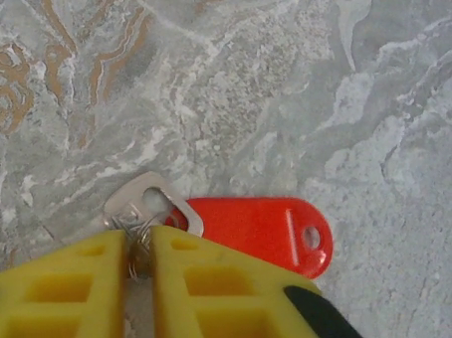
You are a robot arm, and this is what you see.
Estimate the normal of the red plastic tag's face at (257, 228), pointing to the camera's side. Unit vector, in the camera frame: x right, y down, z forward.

[0.40, -0.17, -0.90]

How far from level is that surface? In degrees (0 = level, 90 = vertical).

3 degrees

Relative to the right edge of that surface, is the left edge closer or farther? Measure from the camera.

closer

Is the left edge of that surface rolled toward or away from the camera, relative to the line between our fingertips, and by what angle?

toward by 12 degrees

